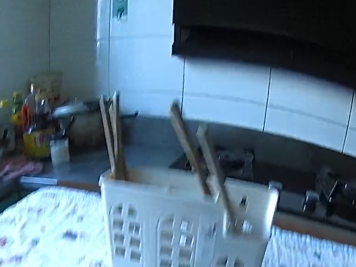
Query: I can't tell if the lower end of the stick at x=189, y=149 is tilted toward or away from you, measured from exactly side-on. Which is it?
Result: away from me
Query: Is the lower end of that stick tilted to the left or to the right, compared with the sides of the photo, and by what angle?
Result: to the right by 22°
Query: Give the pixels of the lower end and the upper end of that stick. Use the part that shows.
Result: x=208, y=196 and x=169, y=103
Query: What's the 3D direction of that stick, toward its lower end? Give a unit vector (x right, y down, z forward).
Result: [0.37, 0.91, 0.19]
